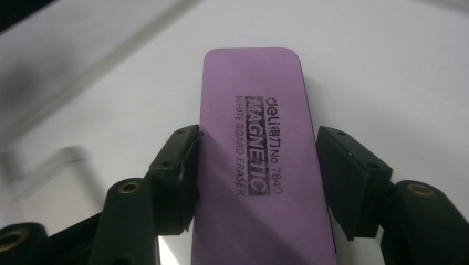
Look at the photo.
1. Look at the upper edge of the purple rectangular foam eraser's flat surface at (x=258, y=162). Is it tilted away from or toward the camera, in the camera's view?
Away from the camera
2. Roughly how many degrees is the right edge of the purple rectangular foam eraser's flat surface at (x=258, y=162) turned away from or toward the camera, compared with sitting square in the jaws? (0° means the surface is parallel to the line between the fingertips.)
Toward the camera by 1 degree
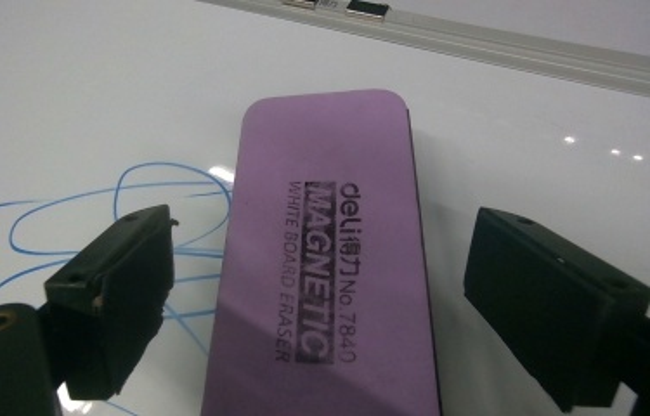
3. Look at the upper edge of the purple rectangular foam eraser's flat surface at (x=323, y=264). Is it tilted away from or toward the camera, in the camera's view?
Away from the camera
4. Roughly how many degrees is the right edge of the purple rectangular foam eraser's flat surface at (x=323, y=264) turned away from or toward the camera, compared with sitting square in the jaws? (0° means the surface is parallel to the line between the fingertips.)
Toward the camera by 11 degrees
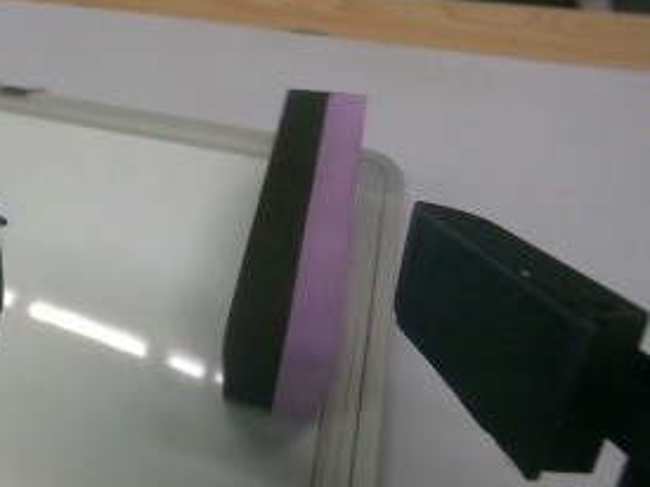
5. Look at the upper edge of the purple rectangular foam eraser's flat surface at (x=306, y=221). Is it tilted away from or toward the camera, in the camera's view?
Away from the camera
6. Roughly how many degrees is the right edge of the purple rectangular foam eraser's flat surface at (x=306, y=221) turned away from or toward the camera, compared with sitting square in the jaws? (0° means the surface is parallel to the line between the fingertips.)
Toward the camera by 6 degrees
